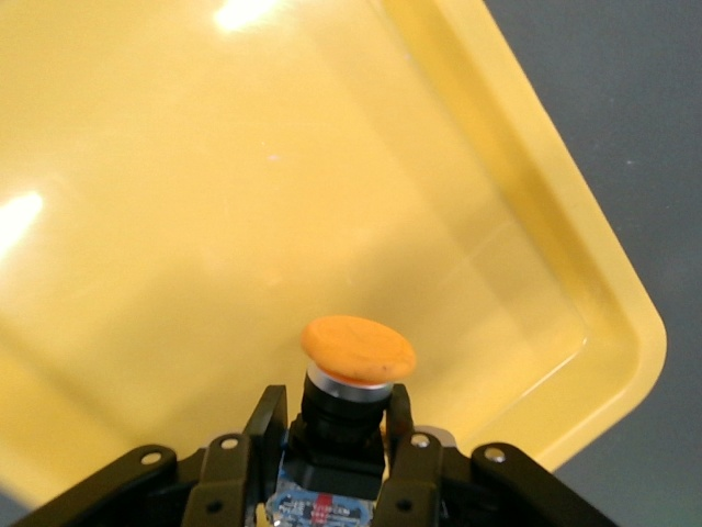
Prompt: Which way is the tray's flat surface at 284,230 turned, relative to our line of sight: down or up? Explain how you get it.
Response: Normal (right, down, forward): [0.15, 0.23, -0.96]
Result: down

